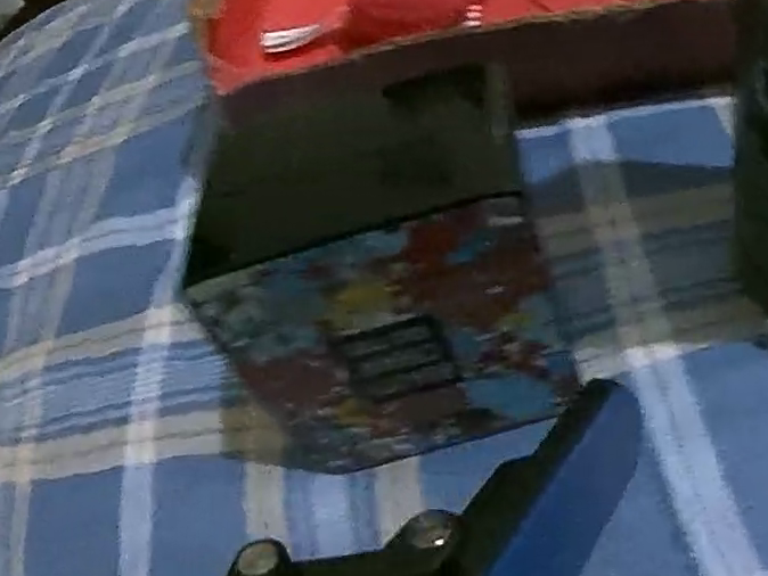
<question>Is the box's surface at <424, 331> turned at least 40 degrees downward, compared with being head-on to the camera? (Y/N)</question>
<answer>Y</answer>
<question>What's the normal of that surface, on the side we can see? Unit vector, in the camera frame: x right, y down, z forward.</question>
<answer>[0.01, 0.73, -0.68]</answer>
